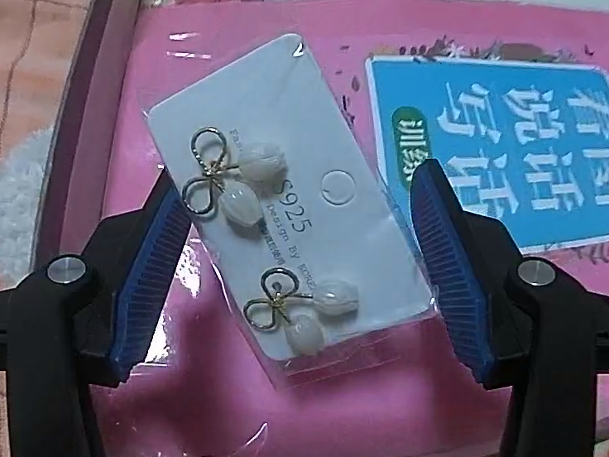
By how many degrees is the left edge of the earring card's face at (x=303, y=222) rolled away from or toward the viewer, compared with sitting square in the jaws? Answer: away from the viewer by 4°
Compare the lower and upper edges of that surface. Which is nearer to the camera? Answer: the upper edge
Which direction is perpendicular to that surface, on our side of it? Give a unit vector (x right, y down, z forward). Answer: (-0.04, 0.16, -0.99)
